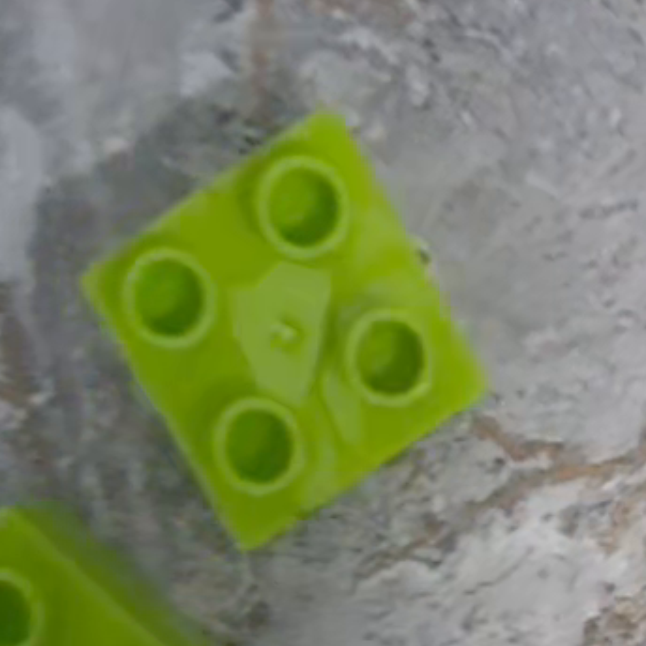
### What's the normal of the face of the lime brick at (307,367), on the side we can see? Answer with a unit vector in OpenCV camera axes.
(-0.11, -0.03, -0.99)

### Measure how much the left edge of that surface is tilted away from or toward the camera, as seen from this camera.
away by 7 degrees

